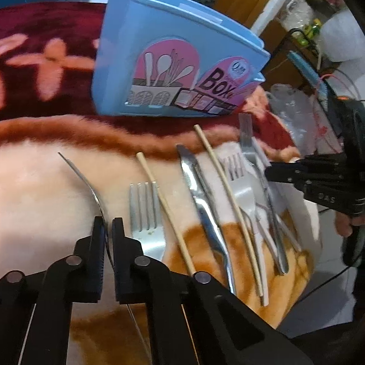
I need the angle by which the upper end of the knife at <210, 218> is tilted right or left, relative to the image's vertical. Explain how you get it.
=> Ends: upper <179, 144>; lower <232, 295>
Result: 20 degrees left
